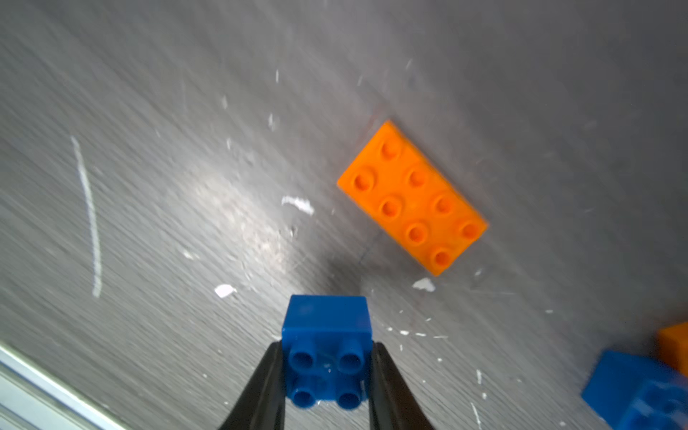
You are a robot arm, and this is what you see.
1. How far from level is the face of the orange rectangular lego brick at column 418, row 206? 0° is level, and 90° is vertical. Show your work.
Normal (right, down, forward): [-0.01, 0.24, -0.97]
Up: [0.00, 0.24, -0.97]
Result: 1 deg
